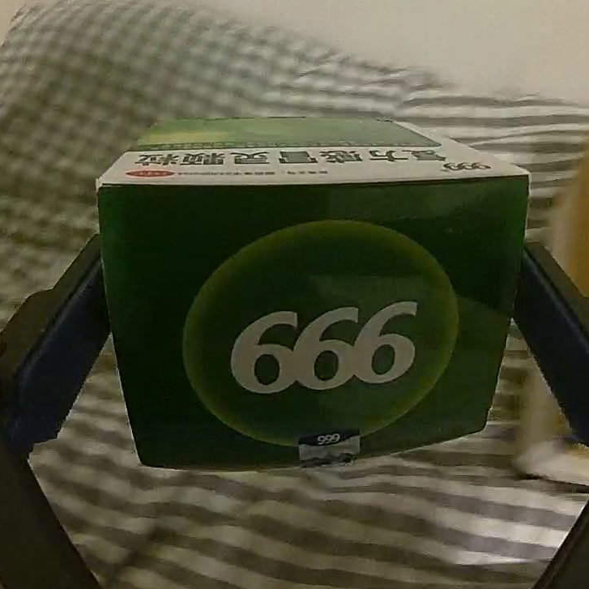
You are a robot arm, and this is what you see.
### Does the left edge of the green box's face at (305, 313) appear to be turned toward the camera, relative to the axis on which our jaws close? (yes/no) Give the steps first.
Normal (right, down, forward): x=0.13, y=0.41, z=-0.90
Line between the fingertips: x=1.00, y=0.01, z=-0.03
Result: Yes.

